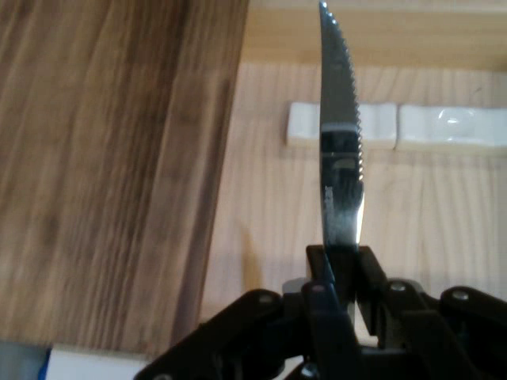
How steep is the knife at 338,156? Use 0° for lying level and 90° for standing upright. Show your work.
Ends: upper 335,0; lower 342,305
Axis, lower to upper (right, down, forward): x=-0.03, y=-1.00, z=-0.03
Up: x=-0.13, y=-0.32, z=-0.94
Result: 21 degrees
